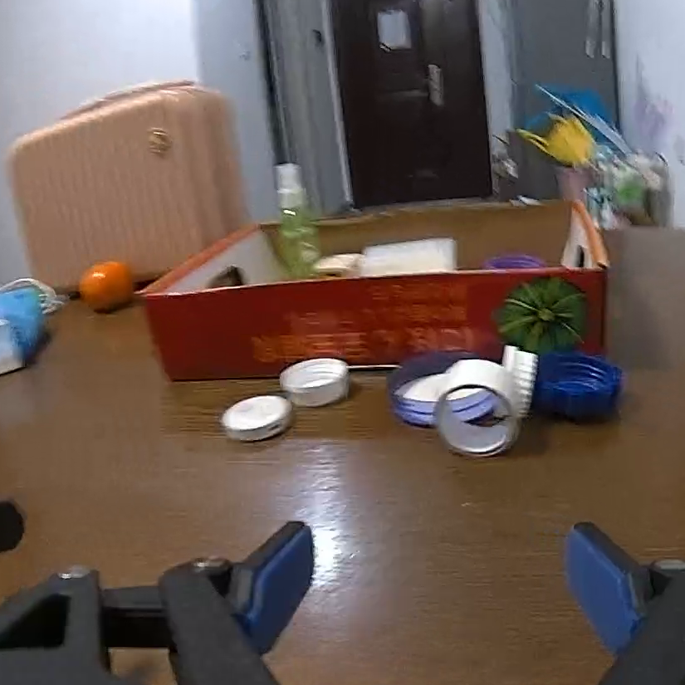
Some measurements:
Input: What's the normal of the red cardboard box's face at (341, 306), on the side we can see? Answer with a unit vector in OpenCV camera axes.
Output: x=-0.26, y=0.41, z=-0.87
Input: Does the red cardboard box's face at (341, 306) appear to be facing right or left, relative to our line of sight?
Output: Left
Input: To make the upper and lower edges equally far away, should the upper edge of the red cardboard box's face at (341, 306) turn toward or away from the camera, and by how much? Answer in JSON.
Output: {"turn": "away", "degrees": 22}
